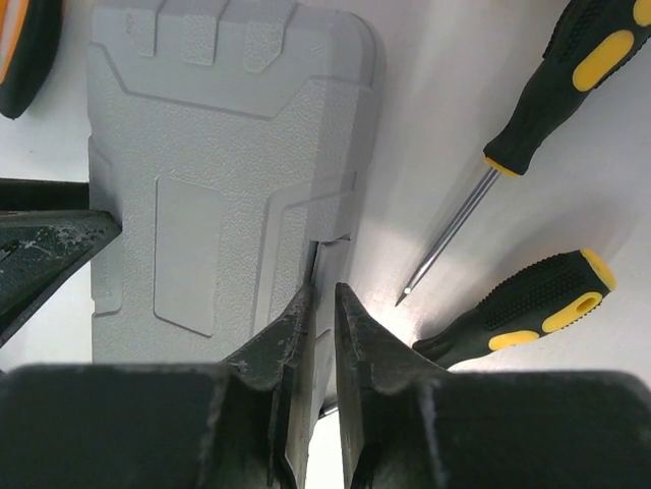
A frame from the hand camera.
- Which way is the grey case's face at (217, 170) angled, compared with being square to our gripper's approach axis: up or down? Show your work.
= Normal (right, down, forward): [-0.34, 0.25, -0.91]
Fingers: [0.00, -0.78, 0.63]
Result: Up
